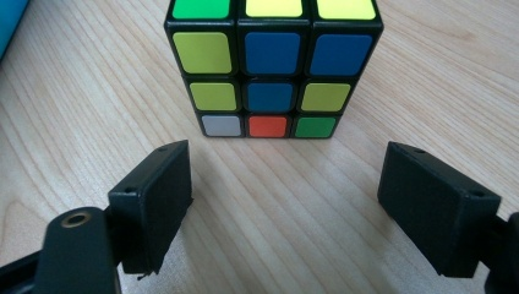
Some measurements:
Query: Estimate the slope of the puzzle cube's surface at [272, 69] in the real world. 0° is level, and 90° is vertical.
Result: 89°
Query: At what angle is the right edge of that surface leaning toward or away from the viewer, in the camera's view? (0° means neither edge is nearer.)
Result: 2° away
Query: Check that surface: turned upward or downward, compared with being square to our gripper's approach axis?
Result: Down
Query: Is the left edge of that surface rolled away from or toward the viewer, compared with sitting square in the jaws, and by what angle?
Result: 0°
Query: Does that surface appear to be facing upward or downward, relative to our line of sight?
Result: Down
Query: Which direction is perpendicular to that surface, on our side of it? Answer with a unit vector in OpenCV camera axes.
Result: x=0.00, y=0.88, z=-0.48
